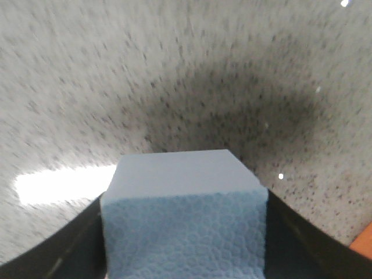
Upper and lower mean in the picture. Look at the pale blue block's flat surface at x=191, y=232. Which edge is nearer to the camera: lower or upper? The upper edge.
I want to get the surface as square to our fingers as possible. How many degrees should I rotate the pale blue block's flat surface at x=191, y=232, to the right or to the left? Turn it to the left by 7°.
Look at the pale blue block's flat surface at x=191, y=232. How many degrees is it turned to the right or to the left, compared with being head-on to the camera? To the right by 8°.
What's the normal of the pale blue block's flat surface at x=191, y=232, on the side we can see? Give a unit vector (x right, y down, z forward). (0.11, 0.19, -0.98)
